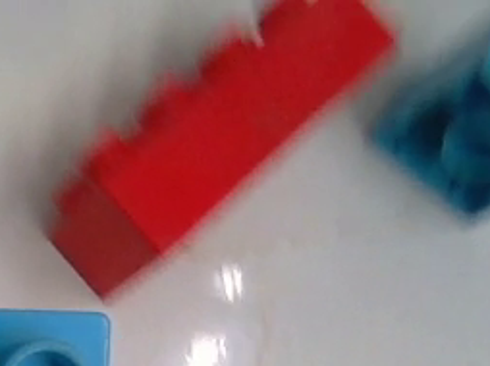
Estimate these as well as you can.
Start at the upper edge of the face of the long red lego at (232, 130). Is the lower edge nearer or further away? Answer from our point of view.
Nearer.
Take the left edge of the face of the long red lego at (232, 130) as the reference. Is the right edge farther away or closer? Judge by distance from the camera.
Farther away.
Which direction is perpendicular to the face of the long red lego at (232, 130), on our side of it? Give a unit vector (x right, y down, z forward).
[0.46, -0.32, -0.83]
